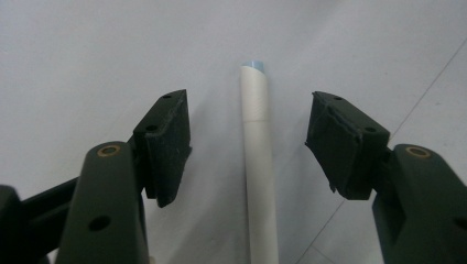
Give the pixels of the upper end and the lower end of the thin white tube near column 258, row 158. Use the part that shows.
column 253, row 63 and column 264, row 263

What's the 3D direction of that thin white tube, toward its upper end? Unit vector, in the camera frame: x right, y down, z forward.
x=-0.05, y=-1.00, z=-0.01

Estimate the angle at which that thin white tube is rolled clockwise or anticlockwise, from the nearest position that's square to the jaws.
anticlockwise by 3 deg

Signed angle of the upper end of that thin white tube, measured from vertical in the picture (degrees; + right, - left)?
-3

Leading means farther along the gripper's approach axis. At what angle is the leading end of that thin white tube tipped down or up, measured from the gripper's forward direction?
up by 73 deg

